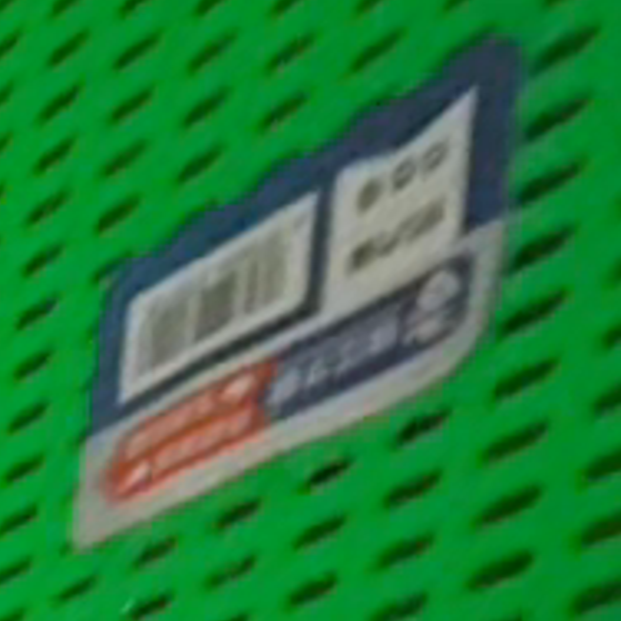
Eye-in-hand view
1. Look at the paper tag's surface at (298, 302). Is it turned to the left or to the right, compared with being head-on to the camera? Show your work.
Normal (right, down, forward): x=-0.62, y=-0.34, z=-0.70
Result: to the left
